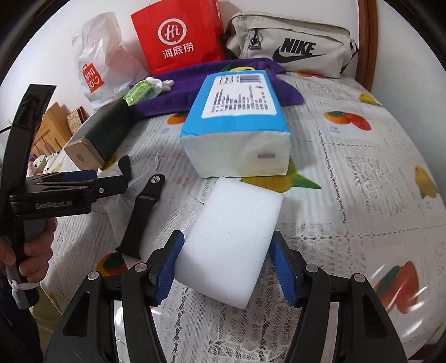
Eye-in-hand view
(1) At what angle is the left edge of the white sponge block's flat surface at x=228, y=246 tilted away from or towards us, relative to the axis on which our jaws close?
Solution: away by 5 degrees
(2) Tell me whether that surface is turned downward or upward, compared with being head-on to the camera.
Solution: up
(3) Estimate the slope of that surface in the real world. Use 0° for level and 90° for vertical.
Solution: 5 degrees
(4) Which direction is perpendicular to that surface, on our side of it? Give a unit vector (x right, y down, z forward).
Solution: (-0.10, -0.57, -0.81)
